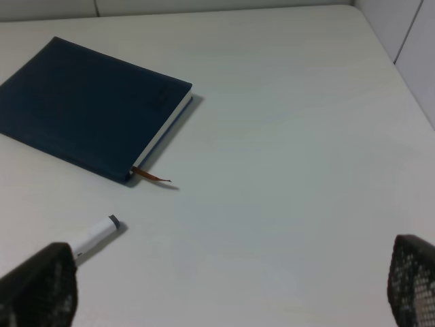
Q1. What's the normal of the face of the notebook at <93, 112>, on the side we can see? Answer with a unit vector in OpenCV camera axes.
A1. (0.02, -0.61, -0.79)

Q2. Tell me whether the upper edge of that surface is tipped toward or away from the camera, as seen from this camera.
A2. Away

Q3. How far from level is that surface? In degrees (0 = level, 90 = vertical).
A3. 2 degrees

